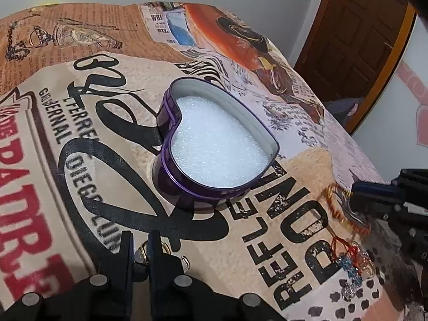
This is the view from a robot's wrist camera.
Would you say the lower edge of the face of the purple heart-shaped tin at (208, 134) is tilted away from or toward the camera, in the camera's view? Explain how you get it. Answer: Normal (right, down, forward): (0.46, -0.46, -0.76)
Result: Toward.
